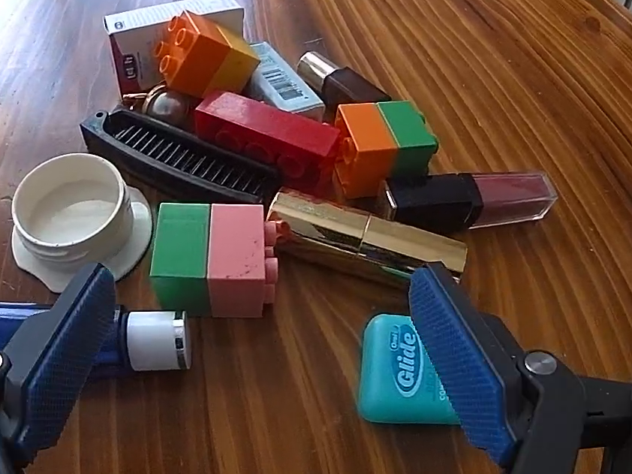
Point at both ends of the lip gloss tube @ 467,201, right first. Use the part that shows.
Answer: 556,194 and 377,206
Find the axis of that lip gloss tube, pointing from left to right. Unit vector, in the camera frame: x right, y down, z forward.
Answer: x=0.98, y=-0.03, z=0.22
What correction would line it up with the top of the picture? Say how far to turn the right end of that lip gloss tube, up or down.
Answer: turn it down by 4°
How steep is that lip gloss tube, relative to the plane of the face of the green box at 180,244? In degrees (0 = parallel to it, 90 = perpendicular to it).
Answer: 3°
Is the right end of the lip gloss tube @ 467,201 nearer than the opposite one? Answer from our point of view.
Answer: no
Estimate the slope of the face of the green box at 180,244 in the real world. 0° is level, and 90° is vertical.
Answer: 1°
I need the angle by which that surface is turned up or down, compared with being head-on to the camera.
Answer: up by 33°
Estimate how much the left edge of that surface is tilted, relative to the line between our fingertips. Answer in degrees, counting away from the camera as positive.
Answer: 0
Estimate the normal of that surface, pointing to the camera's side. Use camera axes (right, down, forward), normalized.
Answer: x=0.11, y=-0.56, z=-0.82
